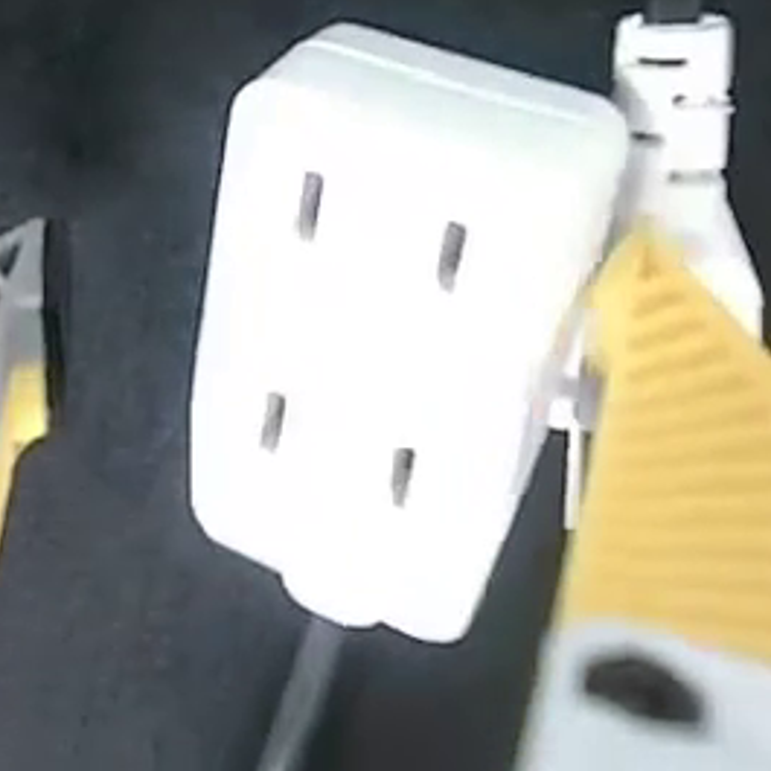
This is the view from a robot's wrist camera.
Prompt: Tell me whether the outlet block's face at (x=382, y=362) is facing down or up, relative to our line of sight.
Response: down

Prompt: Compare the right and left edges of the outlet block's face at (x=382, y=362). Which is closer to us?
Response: the right edge

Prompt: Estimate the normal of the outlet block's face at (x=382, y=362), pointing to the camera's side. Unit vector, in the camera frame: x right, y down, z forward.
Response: x=-0.22, y=0.47, z=-0.86

